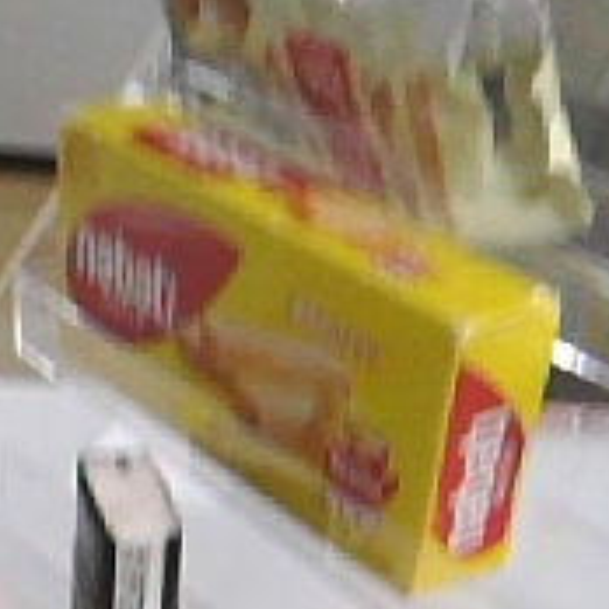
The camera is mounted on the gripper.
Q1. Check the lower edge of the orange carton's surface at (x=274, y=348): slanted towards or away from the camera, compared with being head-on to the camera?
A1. away

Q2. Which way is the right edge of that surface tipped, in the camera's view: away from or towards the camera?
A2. towards

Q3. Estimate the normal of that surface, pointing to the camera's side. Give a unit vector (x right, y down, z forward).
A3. (-0.77, 0.20, -0.61)

